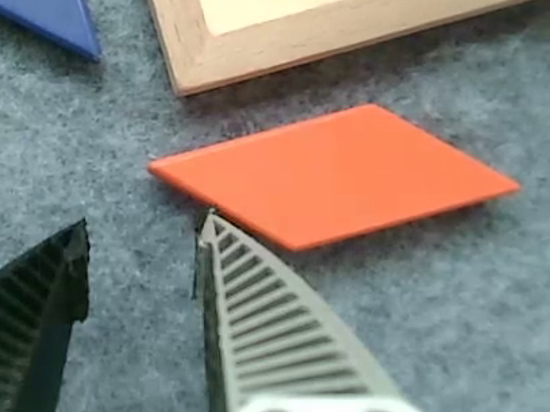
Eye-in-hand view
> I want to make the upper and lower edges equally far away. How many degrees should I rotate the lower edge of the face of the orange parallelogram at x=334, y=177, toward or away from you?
Turn it 5 degrees away from me.
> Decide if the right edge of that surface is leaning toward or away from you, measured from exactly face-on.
Away from me.
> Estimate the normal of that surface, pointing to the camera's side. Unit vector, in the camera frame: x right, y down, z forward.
x=0.22, y=-0.03, z=-0.97
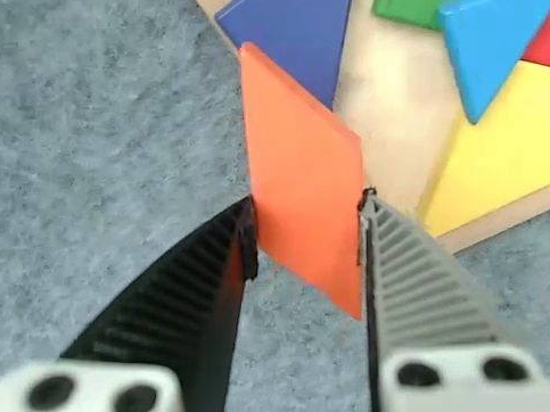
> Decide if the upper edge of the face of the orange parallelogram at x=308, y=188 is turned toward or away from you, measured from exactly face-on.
Toward me.
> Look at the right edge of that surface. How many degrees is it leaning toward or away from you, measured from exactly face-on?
17 degrees toward me.
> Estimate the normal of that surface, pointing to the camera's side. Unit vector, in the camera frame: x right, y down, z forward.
x=-0.31, y=0.50, z=-0.81
